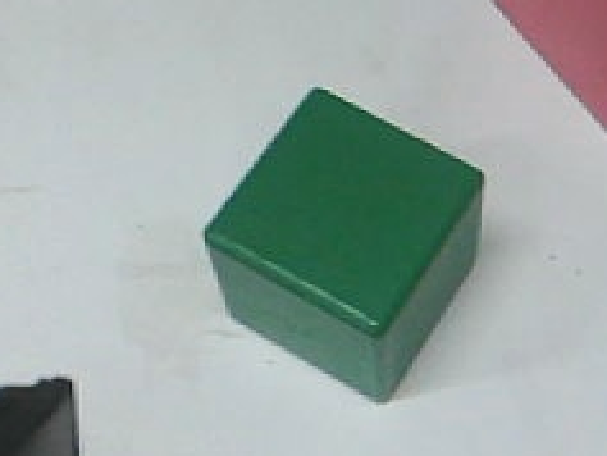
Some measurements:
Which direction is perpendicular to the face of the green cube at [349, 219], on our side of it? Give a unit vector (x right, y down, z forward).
[-0.08, -0.45, -0.89]
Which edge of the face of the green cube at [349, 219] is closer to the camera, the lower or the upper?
lower
